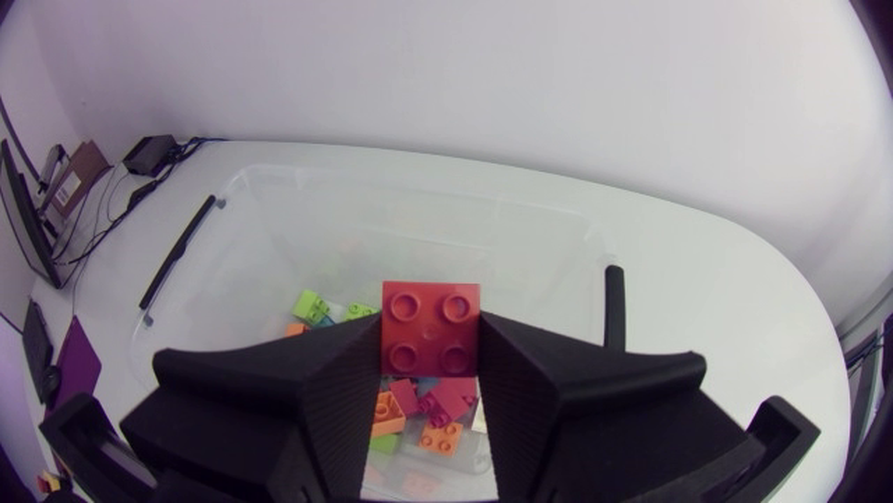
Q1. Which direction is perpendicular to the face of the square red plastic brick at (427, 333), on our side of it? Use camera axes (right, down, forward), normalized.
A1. x=0.05, y=-0.05, z=-1.00

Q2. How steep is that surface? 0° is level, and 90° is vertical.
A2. 33°.

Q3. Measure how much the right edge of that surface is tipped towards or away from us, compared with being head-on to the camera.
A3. 0°.

